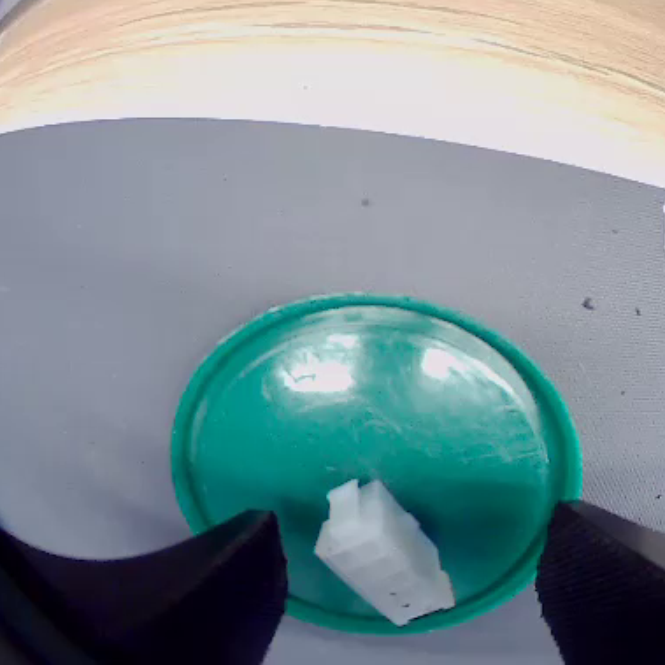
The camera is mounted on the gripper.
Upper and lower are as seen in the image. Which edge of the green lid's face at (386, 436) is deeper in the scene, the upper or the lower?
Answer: the lower edge
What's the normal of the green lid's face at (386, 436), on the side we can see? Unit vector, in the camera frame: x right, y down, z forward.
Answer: x=-0.16, y=0.09, z=-0.98
